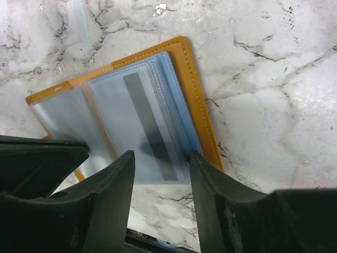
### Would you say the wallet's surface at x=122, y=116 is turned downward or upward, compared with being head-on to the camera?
down

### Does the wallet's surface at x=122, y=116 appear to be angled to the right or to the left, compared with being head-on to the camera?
left

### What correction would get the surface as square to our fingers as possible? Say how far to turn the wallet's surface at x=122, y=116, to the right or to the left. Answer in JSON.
{"turn": "right", "degrees": 25}

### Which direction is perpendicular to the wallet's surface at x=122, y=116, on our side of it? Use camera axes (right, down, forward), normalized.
[-0.40, 0.42, -0.82]

